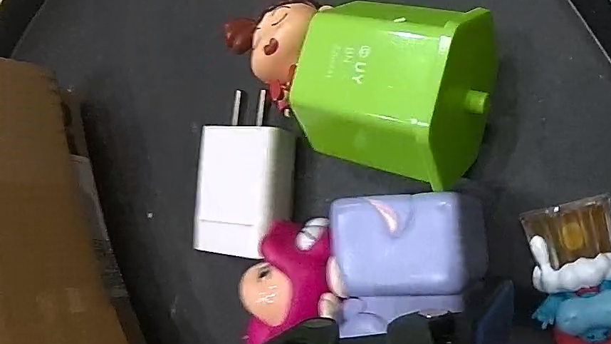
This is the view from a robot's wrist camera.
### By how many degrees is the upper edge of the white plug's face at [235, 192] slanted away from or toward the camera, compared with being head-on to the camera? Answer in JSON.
{"direction": "away", "degrees": 4}

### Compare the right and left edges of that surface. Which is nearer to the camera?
the right edge

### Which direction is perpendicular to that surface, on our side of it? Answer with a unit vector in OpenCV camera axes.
(-0.55, -0.09, -0.83)

